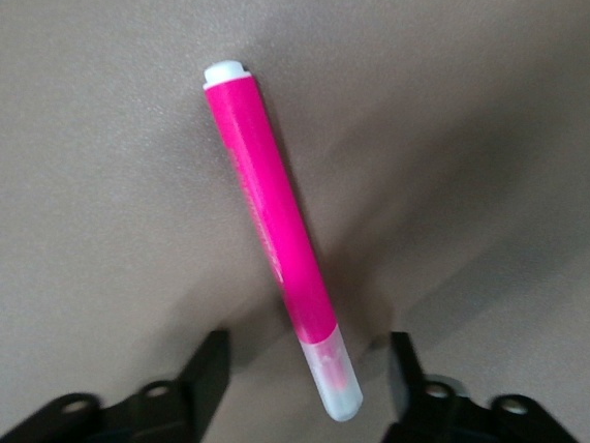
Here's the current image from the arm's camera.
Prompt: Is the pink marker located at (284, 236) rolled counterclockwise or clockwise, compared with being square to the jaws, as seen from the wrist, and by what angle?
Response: 16 deg CCW

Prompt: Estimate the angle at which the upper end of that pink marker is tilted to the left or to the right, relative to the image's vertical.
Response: 20 deg left

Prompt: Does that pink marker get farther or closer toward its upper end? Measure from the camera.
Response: Closer

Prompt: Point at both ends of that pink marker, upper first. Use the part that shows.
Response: (221, 62) and (350, 418)

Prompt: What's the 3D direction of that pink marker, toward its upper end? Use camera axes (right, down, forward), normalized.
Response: x=-0.32, y=-0.90, z=-0.30

